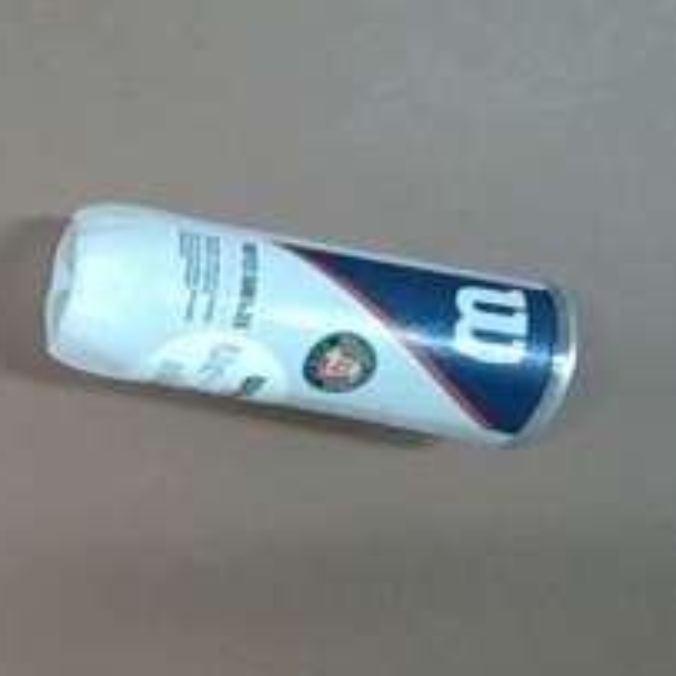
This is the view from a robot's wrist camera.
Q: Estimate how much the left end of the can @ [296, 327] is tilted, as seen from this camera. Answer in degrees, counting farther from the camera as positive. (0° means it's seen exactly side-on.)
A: -19
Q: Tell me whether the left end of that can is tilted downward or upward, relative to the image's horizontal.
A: Up.
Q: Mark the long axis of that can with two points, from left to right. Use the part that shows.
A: [51, 281] and [570, 378]
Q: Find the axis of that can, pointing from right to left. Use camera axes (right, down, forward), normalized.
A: [-0.92, -0.20, -0.34]
